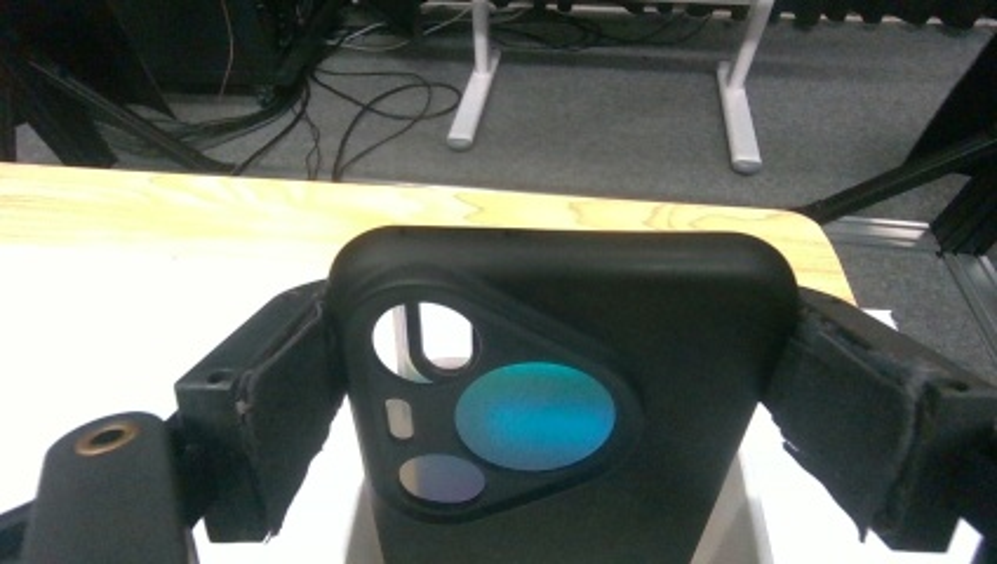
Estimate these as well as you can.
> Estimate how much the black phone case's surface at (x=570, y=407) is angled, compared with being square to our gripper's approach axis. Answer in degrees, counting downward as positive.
7
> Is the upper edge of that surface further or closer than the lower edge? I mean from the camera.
closer
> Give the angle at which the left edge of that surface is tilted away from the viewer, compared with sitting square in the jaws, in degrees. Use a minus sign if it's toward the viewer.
2
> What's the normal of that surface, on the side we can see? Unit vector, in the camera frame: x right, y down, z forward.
(-0.02, 0.43, -0.90)
